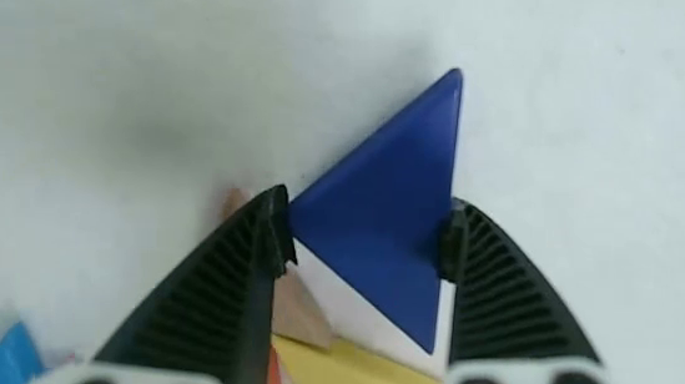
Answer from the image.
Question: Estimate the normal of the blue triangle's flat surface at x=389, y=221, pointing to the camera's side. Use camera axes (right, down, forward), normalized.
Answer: (-0.05, 0.51, -0.86)

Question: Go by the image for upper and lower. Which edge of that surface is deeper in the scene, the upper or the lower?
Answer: the lower edge

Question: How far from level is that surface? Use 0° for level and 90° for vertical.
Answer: 5 degrees

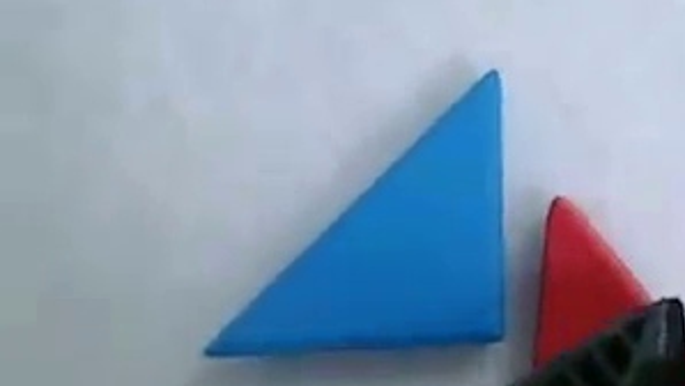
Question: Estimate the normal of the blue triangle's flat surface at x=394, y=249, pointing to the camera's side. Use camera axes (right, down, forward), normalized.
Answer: (-0.19, -0.09, -0.98)

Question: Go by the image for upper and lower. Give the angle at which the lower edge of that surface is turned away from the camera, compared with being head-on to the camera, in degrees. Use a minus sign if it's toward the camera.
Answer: -2

